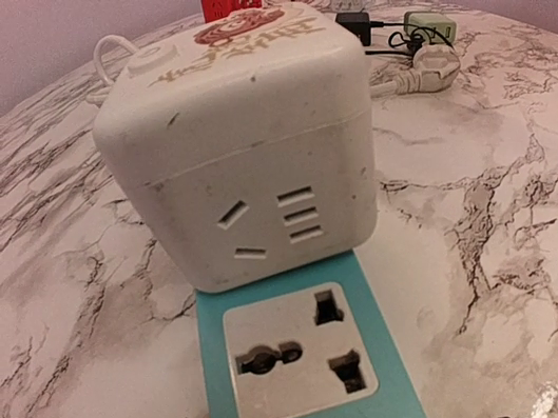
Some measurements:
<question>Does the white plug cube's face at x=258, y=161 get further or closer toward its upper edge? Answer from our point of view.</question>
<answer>Closer.</answer>
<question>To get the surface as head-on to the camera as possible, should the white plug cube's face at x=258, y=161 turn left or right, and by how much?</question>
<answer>Turn it 9 degrees left.</answer>
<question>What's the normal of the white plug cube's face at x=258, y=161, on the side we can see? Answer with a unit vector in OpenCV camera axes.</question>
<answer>x=0.18, y=0.61, z=-0.77</answer>
